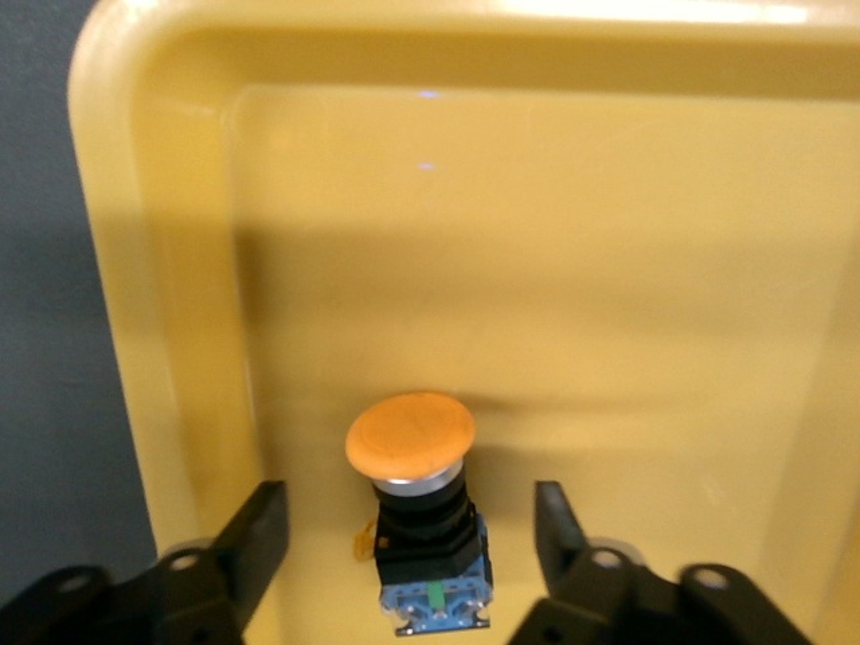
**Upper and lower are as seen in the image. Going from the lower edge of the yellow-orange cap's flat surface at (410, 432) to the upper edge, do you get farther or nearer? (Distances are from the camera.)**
Farther

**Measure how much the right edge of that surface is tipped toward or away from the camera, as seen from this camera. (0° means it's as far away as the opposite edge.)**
8° toward the camera

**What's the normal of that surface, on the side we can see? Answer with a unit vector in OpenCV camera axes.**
(-0.07, -0.83, -0.55)

